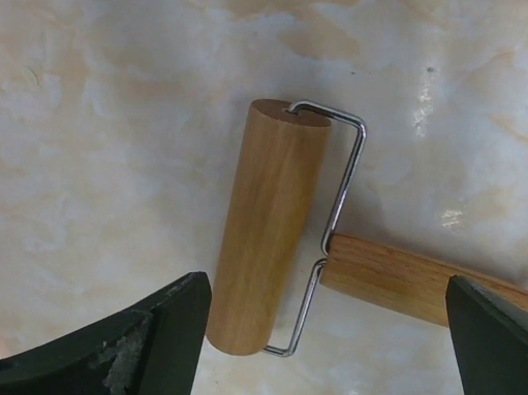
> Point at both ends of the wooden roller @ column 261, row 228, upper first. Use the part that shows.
column 290, row 103 and column 233, row 354
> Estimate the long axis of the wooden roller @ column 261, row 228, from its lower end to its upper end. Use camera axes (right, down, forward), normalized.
x=0.20, y=-0.89, z=-0.40
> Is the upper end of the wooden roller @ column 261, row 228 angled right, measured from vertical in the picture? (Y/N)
Y
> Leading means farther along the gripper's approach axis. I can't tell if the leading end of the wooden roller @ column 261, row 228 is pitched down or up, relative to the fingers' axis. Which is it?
Up
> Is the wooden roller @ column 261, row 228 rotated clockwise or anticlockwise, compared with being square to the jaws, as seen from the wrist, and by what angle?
Clockwise by 16°
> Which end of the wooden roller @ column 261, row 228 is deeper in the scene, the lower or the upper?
The lower end
